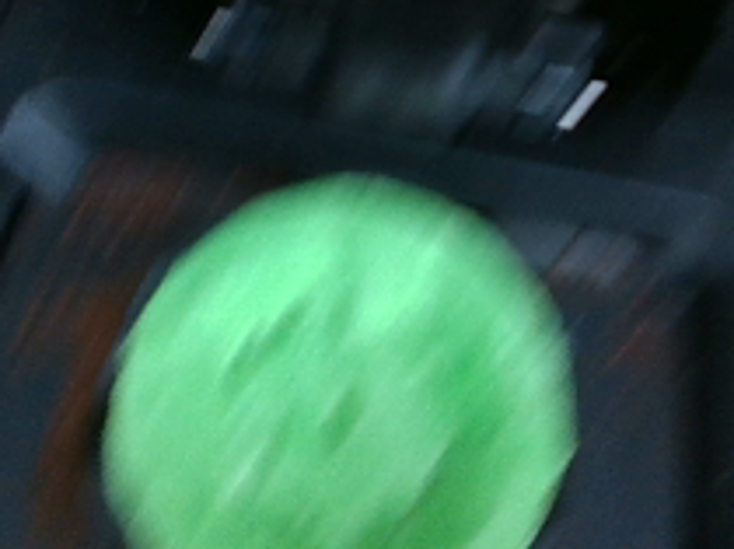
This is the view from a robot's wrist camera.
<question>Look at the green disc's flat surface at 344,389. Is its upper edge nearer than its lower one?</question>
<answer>no</answer>
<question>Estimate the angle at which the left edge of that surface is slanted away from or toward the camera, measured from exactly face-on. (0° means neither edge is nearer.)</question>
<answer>7 deg toward the camera</answer>
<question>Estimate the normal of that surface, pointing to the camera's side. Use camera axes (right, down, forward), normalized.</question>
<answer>x=0.14, y=-0.40, z=-0.90</answer>
